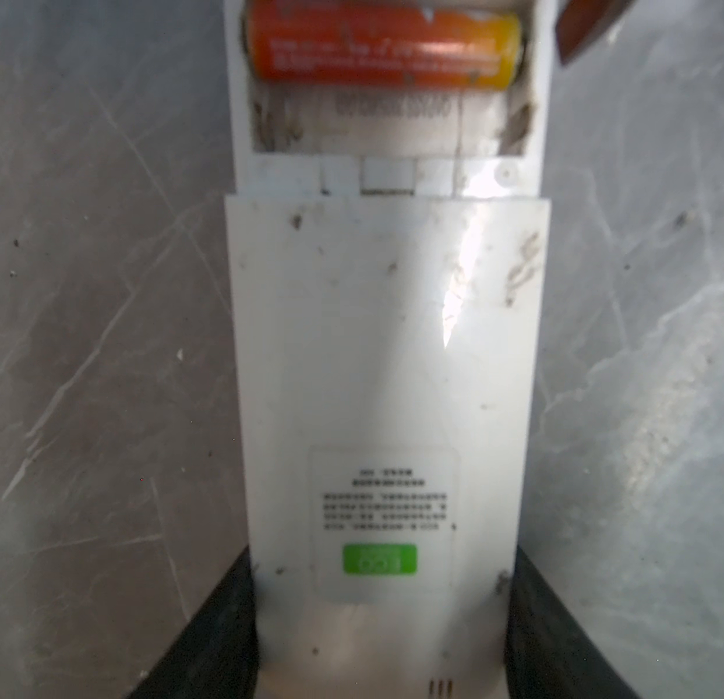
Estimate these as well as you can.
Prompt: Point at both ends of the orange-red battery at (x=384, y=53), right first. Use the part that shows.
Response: (x=522, y=55) and (x=246, y=51)

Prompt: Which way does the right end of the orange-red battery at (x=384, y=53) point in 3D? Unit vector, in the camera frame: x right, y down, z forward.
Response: [1.00, 0.01, -0.05]

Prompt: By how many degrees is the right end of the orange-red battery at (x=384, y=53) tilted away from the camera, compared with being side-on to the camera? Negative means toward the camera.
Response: 0

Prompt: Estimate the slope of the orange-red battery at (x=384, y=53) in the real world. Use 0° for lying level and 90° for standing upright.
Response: 18°

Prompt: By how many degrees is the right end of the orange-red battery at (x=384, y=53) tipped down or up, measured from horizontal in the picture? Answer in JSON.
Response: {"direction": "down", "degrees": 1}

